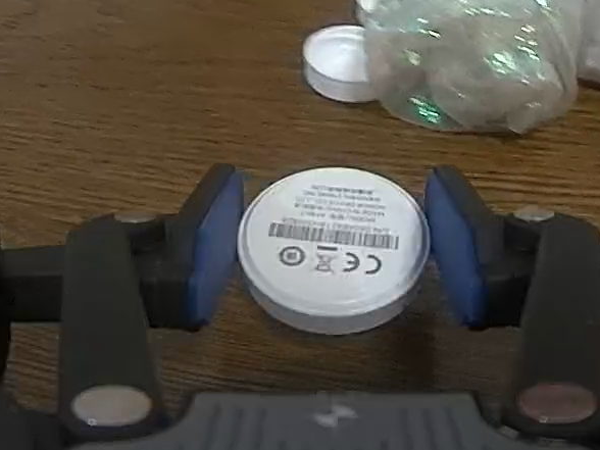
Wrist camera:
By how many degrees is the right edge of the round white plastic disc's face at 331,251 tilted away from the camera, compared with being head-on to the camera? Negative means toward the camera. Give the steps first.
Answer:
Normal (right, down, forward): x=-0.04, y=-0.40, z=-0.92
Result: 0
